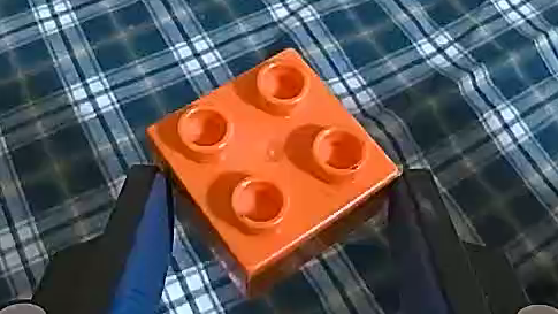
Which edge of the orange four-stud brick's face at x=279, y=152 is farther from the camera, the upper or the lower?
Upper
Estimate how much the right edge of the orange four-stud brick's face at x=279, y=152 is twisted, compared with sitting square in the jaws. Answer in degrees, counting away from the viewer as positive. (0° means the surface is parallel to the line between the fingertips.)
1
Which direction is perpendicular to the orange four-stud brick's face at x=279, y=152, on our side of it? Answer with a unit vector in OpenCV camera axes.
[0.03, -0.43, -0.90]
